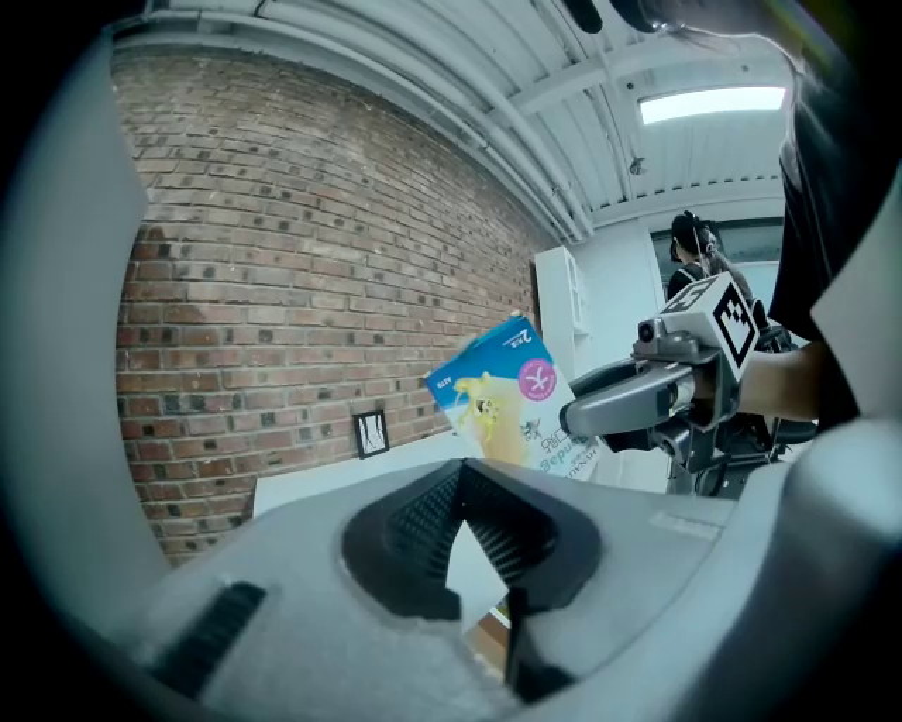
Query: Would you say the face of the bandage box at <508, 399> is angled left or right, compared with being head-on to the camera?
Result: right
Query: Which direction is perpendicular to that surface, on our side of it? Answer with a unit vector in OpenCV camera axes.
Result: [0.09, -0.14, -0.99]
